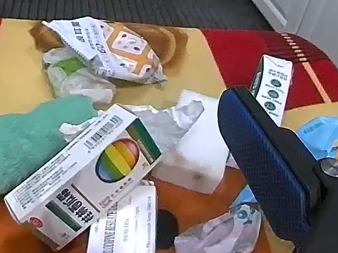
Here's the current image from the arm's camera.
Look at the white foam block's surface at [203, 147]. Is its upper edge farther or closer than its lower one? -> farther
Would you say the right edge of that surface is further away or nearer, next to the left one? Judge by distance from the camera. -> further away
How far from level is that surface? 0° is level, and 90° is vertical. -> 4 degrees
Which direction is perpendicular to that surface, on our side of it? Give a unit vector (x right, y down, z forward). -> [0.24, -0.59, -0.77]
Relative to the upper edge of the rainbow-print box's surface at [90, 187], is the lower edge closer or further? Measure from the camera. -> further
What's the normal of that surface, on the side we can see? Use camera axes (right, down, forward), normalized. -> [0.67, 0.37, -0.65]
